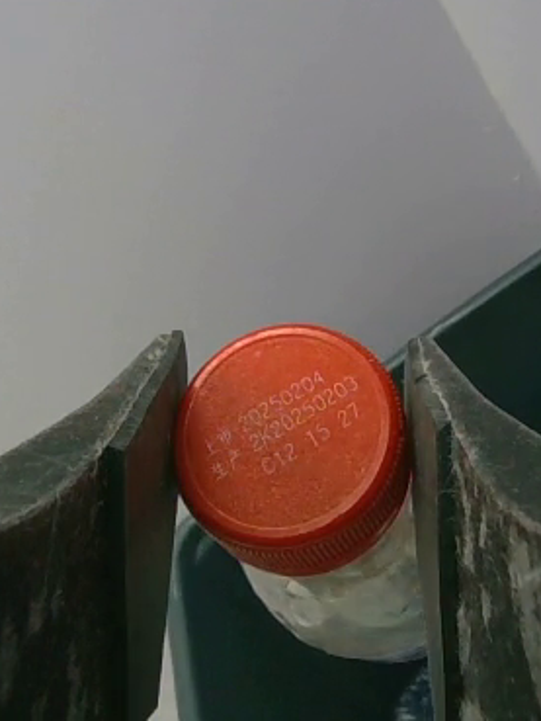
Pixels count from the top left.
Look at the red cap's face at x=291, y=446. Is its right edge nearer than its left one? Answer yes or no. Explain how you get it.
Normal (right, down, forward): [-0.24, -0.41, -0.88]
Result: yes
